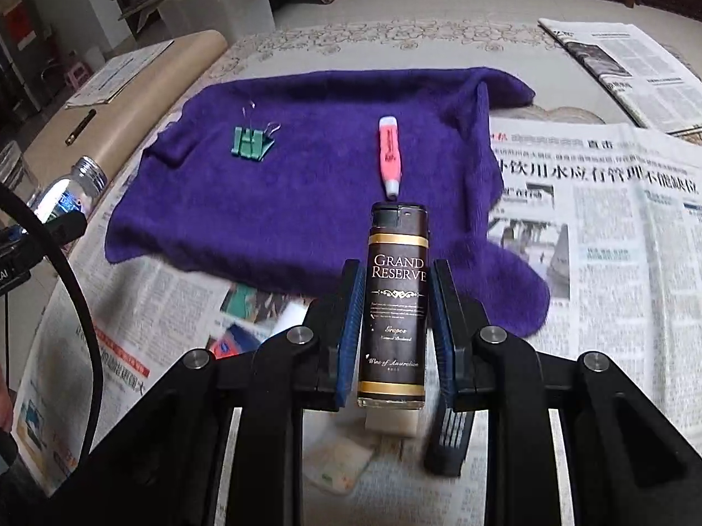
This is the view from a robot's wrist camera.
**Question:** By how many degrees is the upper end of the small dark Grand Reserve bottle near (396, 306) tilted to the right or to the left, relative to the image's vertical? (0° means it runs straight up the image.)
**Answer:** Right by 3 degrees.

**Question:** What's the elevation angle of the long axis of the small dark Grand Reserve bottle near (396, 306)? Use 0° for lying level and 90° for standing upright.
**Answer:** 9 degrees.

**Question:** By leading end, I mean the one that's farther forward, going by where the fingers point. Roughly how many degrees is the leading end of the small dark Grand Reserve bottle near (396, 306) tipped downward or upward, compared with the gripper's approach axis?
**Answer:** Up by 44 degrees.

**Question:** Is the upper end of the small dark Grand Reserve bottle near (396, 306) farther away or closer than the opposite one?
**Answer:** Farther away.

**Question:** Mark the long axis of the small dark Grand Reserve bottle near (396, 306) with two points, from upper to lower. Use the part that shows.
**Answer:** (401, 202) and (390, 408)

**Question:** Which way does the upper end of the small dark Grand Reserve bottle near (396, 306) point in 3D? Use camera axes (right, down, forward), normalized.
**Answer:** x=0.10, y=-0.95, z=0.30

